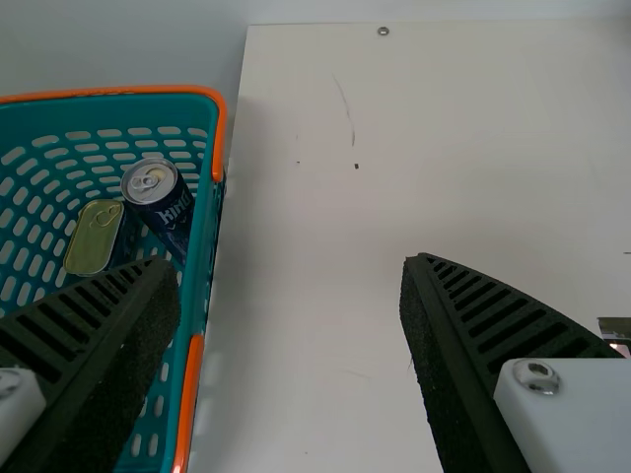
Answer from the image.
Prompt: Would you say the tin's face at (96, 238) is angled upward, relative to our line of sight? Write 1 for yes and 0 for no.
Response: 1

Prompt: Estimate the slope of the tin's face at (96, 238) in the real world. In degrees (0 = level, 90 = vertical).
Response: 5°

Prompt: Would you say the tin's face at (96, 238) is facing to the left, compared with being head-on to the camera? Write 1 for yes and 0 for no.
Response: 1

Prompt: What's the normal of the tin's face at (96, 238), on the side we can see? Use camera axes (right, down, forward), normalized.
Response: [-0.12, -0.45, -0.88]

